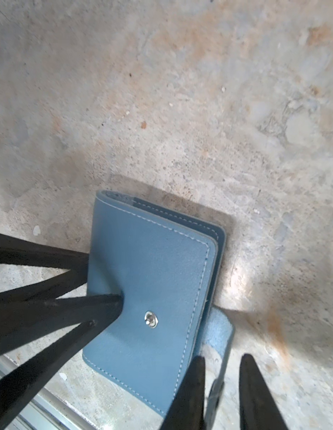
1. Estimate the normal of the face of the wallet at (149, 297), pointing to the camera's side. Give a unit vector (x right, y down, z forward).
[-0.57, 0.10, -0.82]
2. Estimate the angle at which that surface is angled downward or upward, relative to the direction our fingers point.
Up by 17 deg.
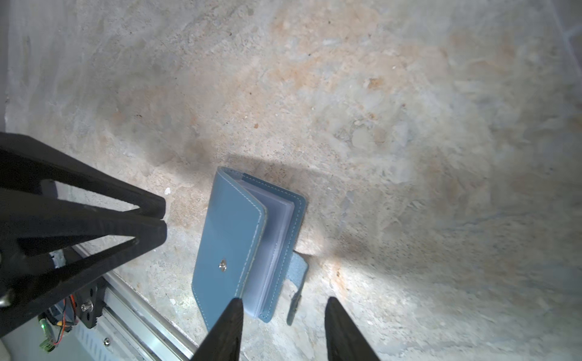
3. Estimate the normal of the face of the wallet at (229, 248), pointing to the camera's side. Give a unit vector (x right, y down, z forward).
[-0.70, -0.12, -0.70]
